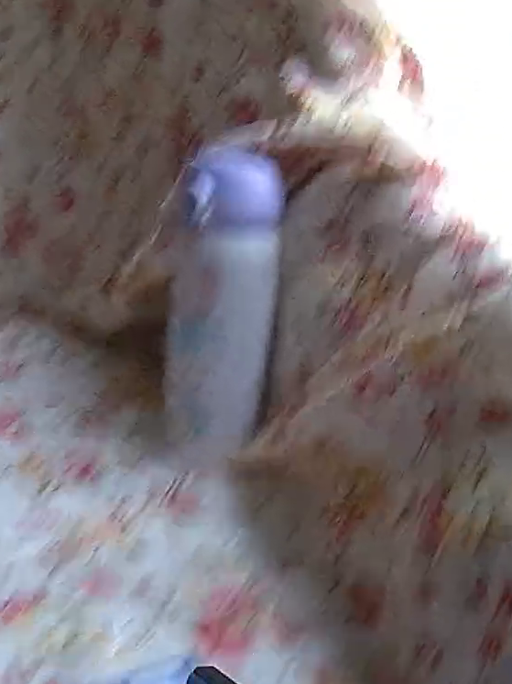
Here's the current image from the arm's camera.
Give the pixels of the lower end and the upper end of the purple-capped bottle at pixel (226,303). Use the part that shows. (203,464) and (241,143)
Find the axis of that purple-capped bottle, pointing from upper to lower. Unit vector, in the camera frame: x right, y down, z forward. [-0.16, 0.94, 0.31]
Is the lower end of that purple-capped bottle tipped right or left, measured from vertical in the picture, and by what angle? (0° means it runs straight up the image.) Left by 7°
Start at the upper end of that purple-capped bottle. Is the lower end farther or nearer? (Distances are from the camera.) Farther
